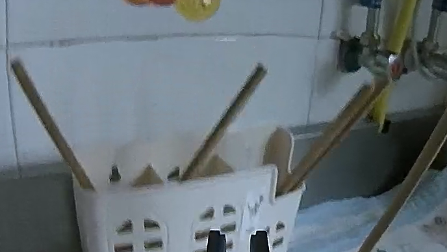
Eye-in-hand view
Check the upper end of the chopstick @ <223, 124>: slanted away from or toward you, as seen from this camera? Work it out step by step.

Ends: upper <264, 66>; lower <183, 183>
Axis, lower to upper (right, down, forward): (0.56, -0.80, -0.22)
Result: toward me

